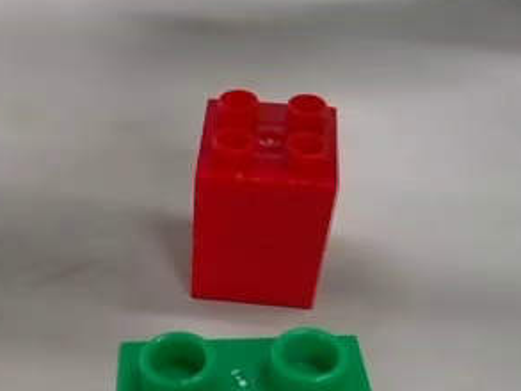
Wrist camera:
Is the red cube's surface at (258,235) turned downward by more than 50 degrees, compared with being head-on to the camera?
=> no
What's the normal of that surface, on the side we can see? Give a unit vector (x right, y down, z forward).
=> x=-0.02, y=0.48, z=-0.88
